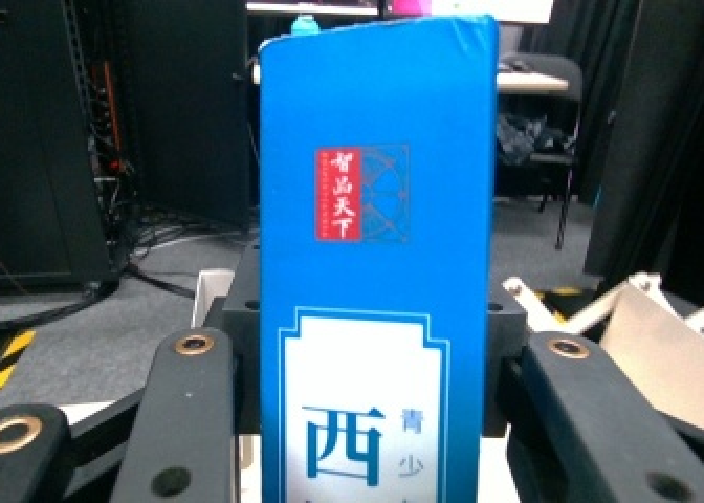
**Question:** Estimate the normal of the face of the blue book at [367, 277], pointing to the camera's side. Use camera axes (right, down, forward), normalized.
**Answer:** [-0.13, 0.12, -0.98]

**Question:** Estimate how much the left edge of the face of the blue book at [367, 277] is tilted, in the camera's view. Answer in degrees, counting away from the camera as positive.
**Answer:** 6

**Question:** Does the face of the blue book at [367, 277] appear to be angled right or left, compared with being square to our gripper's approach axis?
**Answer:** Left.

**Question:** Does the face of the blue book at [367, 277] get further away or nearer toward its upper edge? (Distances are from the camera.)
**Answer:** Nearer.

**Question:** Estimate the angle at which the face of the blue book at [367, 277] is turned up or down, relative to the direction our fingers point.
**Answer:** 11 degrees up.

